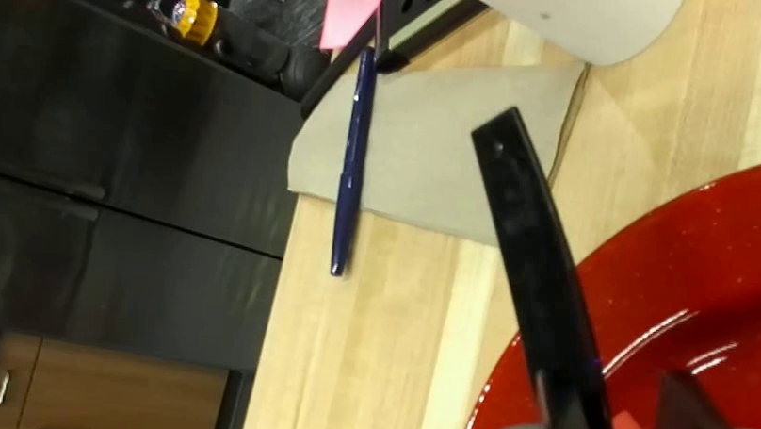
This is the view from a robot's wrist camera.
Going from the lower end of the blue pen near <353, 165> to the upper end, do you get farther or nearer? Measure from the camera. farther
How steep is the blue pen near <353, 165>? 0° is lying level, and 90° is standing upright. 0°
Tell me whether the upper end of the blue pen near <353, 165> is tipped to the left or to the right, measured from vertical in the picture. right
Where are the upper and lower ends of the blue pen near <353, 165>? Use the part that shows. <371, 47> and <337, 276>
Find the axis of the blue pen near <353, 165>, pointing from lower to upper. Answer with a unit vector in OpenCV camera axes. (0.14, -0.93, 0.33)
